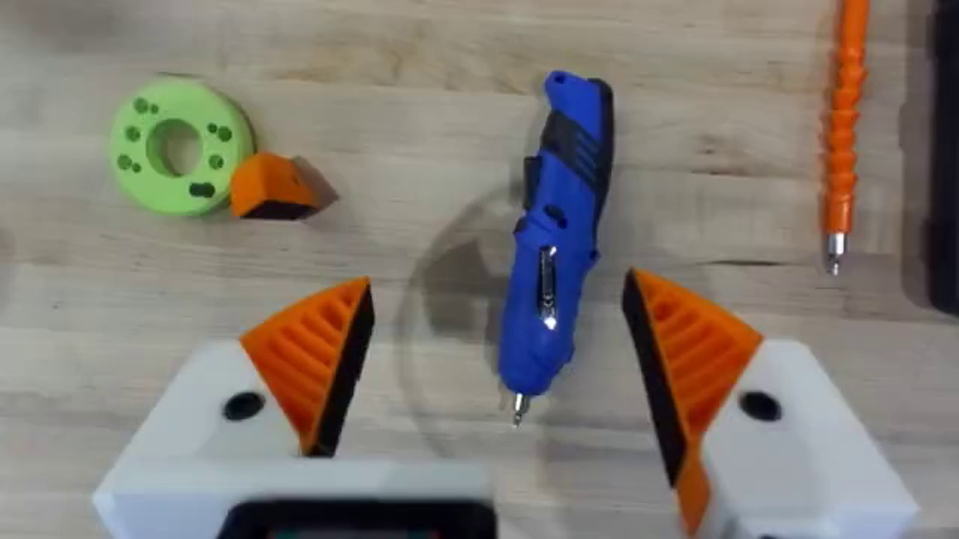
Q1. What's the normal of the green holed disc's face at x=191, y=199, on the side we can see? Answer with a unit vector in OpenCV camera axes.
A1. [-0.01, 0.08, -1.00]

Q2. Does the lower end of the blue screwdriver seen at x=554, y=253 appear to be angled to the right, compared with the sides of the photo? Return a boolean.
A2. False

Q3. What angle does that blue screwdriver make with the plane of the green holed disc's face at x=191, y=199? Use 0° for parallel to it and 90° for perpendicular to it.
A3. 2°

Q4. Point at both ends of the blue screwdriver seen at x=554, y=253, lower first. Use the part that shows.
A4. x=520, y=427 and x=588, y=75

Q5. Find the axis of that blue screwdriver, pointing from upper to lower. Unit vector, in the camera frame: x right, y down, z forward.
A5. [-0.19, 0.98, 0.04]

